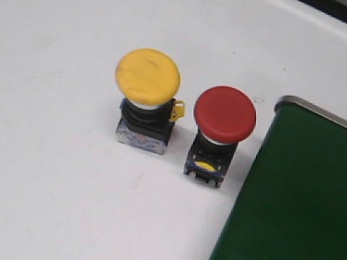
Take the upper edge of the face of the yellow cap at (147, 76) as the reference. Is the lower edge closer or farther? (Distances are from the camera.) Closer.
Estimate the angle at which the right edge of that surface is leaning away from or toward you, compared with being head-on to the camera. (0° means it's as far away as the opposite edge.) Away from me by 3 deg.
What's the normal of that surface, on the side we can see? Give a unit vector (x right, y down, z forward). (0.08, -0.49, -0.87)
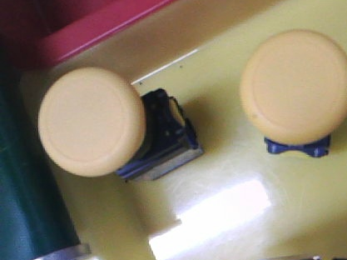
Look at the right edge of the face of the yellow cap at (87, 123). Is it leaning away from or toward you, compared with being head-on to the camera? Toward me.
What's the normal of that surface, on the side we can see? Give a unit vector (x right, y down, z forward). (-0.32, -0.16, -0.94)
